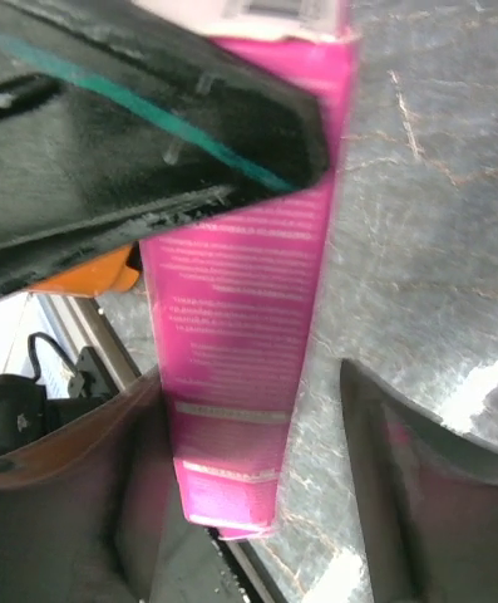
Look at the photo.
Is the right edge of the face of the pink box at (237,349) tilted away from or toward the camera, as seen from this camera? toward the camera
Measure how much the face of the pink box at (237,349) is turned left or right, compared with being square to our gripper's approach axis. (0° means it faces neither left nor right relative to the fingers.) 5 degrees left
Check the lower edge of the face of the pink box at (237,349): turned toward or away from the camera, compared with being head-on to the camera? away from the camera
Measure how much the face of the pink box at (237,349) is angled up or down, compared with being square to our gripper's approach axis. 7 degrees up
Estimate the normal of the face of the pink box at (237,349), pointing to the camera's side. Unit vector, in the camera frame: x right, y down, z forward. (-0.11, 0.67, -0.74)
